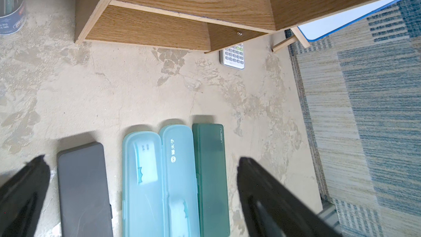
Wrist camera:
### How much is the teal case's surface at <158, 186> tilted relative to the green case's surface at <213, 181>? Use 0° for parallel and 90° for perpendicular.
1 degree

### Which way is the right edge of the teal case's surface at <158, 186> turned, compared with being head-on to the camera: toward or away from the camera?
away

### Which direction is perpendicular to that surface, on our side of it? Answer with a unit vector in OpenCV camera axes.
[0.71, 0.00, -0.70]

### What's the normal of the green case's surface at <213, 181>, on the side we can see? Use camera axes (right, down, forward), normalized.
[0.70, 0.02, -0.71]

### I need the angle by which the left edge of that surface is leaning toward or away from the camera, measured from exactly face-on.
toward by 45 degrees

